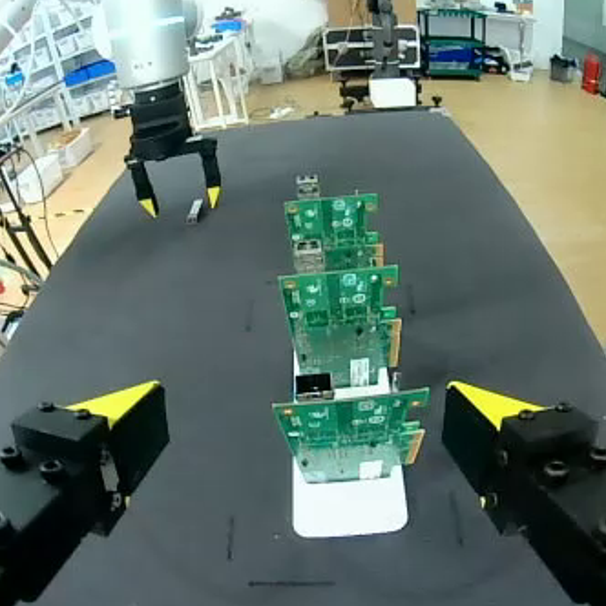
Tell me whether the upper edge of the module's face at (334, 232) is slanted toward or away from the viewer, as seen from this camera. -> toward the viewer
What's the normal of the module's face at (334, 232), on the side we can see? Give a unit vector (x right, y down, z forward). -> [0.00, 0.70, -0.71]
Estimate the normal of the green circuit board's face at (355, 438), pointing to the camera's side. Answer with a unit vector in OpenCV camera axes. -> [-0.01, 0.75, -0.66]
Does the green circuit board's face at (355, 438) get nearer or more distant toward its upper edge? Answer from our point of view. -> nearer
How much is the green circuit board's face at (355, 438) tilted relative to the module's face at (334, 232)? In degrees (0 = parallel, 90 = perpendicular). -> 4 degrees
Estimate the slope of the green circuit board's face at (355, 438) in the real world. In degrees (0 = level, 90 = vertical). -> 88 degrees
